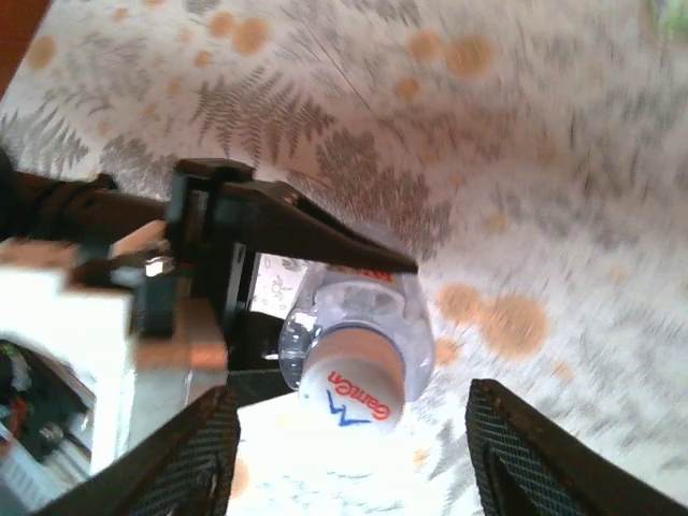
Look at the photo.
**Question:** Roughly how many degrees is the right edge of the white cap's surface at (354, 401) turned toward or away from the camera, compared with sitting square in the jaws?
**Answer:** 0°

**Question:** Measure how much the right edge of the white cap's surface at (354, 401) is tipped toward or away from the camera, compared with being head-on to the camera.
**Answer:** 1° away

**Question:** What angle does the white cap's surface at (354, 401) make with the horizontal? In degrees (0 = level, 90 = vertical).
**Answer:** 26°

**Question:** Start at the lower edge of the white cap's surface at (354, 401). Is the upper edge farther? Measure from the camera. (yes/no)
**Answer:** No

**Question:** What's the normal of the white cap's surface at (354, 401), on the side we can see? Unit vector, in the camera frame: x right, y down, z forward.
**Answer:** (0.00, 0.19, -0.98)

